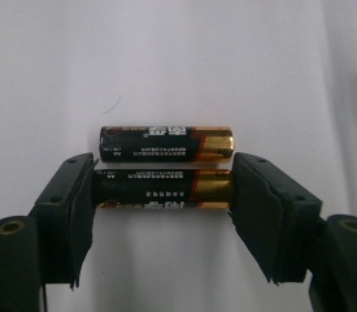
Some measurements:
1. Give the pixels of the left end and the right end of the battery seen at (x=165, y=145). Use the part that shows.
(x=100, y=143) and (x=233, y=146)
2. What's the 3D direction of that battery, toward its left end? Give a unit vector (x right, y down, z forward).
(-0.99, -0.02, -0.13)
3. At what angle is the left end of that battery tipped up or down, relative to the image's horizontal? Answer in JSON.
{"direction": "up", "degrees": 1}
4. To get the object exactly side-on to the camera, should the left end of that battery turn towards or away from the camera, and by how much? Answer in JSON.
{"turn": "away", "degrees": 5}
